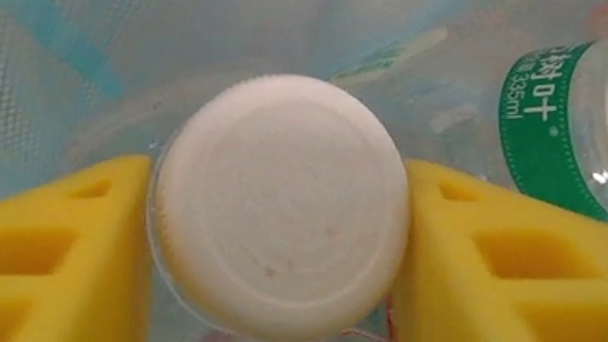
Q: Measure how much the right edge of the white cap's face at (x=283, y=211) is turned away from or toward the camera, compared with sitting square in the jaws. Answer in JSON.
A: {"direction": "away", "degrees": 5}
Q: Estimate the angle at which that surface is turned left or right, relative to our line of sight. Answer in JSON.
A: {"direction": "right", "degrees": 6}
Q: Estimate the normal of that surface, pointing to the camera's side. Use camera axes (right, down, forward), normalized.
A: (0.14, -0.01, -0.99)
